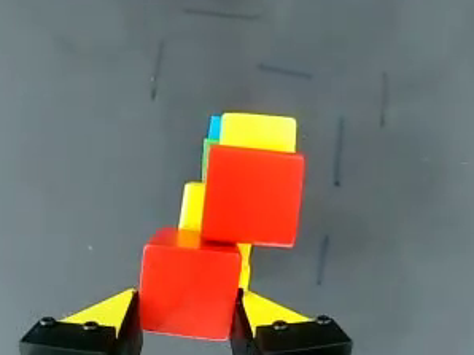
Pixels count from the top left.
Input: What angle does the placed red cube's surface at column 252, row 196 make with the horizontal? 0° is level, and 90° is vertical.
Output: 1°
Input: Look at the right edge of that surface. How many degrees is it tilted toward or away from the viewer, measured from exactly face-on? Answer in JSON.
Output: {"direction": "away", "degrees": 6}
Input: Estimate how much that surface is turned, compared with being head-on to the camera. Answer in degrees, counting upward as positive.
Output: -5
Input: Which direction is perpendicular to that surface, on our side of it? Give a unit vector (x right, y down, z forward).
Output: (0.05, 0.04, -1.00)
